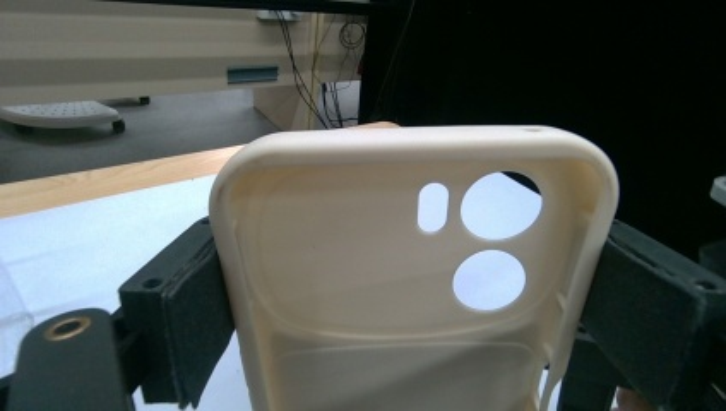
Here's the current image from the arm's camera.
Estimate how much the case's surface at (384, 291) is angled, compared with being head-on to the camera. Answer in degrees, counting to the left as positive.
-6
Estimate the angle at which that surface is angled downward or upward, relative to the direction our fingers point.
Down by 4 deg
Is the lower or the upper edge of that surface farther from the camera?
Lower
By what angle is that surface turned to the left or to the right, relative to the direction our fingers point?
Right by 3 deg
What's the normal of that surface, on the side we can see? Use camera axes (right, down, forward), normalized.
(0.04, 0.36, -0.93)
